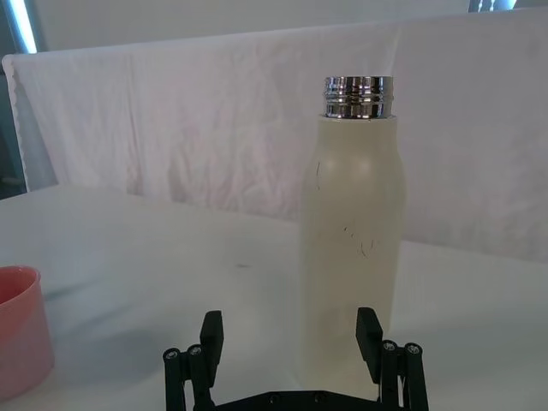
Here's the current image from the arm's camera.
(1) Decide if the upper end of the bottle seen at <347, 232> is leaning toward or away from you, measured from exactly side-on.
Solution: toward
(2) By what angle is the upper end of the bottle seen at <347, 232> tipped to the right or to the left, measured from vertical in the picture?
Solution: 8 degrees right
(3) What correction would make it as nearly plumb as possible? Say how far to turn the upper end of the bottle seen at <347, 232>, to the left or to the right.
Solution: turn it 4 degrees left
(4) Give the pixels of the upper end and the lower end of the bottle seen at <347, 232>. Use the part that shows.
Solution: <369, 76> and <324, 393>
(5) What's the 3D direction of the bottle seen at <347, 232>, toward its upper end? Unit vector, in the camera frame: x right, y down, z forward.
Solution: [0.07, -0.96, -0.27]
